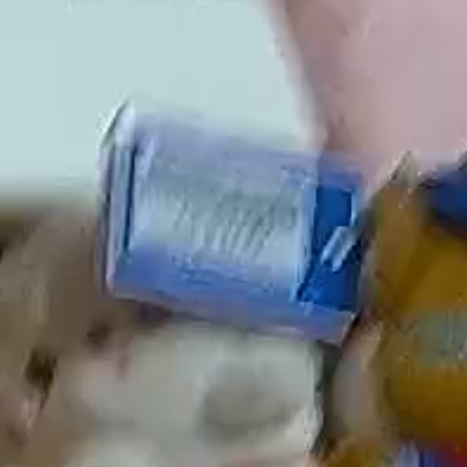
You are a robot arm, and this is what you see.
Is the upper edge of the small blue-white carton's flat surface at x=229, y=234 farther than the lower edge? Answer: Yes
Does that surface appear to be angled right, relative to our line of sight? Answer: Yes
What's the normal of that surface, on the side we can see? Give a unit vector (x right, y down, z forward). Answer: (0.40, -0.33, -0.86)
